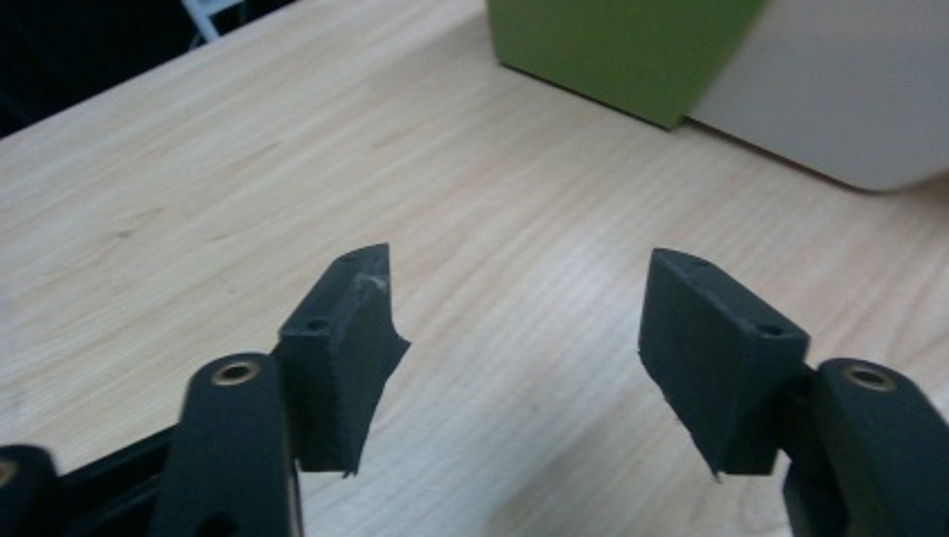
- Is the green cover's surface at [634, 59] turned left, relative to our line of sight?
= yes
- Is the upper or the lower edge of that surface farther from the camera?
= the lower edge
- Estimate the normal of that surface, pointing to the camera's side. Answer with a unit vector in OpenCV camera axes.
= (-0.74, 0.60, -0.30)
